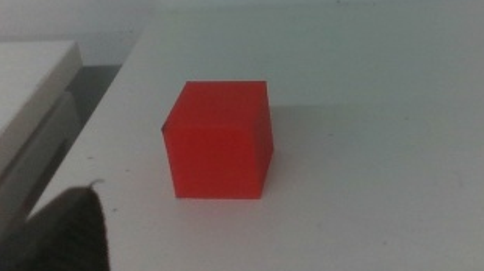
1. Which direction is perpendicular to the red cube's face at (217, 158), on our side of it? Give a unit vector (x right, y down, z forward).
x=-0.12, y=0.62, z=-0.78
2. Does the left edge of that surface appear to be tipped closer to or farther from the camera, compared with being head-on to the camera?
Farther from the camera
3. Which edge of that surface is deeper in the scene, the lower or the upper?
The lower edge
